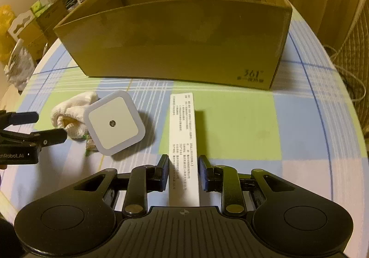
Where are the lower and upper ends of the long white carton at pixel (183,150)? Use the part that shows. (183,206) and (182,93)
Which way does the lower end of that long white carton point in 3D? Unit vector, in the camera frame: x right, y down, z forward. (0.01, 0.87, -0.49)
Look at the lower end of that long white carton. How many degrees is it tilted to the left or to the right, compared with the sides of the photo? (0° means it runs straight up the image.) 1 degree to the right
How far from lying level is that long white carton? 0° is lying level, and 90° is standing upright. 3 degrees
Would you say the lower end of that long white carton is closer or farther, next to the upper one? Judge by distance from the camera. closer
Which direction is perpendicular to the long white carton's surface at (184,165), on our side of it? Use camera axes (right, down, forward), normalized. (-0.14, -0.49, -0.86)
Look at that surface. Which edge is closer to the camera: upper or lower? the lower edge
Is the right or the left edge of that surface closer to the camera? the right edge
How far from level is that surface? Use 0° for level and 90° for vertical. 3 degrees
